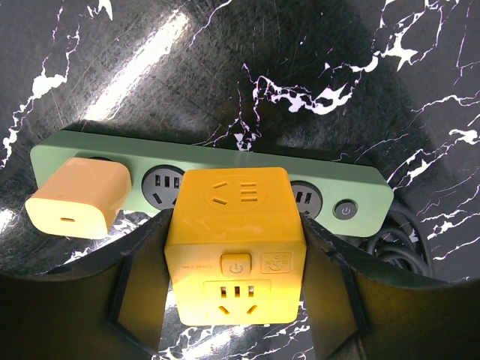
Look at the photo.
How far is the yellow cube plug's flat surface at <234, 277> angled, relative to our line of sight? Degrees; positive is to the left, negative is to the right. 0
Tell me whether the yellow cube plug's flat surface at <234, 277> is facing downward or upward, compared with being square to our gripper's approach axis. Upward
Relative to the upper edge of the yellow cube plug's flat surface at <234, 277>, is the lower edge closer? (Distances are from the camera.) Nope
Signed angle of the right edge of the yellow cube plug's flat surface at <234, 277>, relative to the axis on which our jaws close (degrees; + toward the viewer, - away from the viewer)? -1
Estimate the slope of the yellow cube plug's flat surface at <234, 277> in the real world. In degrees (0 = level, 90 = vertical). 3 deg
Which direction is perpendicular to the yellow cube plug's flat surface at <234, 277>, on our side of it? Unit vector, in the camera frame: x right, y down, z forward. x=0.02, y=0.47, z=-0.88
